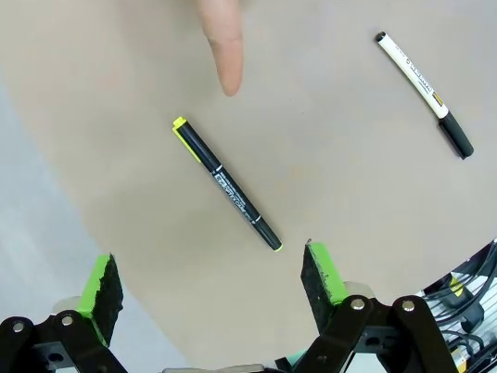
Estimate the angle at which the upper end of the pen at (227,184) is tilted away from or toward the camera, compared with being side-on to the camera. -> toward by 17°
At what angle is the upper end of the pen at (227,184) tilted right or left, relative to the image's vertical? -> left by 39°
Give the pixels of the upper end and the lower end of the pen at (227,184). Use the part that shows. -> (175,120) and (279,249)
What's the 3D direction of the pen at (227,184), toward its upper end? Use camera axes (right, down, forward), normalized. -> [-0.59, -0.75, -0.31]
